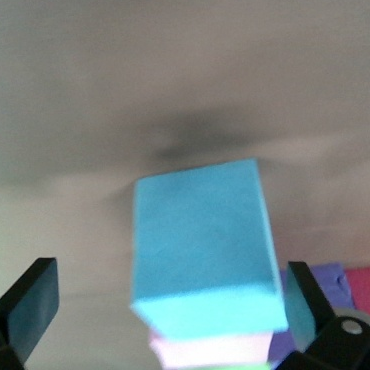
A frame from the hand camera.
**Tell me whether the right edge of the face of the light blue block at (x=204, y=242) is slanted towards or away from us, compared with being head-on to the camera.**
Towards

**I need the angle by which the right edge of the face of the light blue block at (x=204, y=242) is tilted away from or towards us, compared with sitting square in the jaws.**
9° towards

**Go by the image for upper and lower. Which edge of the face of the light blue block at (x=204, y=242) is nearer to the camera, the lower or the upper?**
Lower

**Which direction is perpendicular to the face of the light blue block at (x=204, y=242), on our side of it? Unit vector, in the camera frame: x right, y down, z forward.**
x=-0.20, y=-0.59, z=-0.79

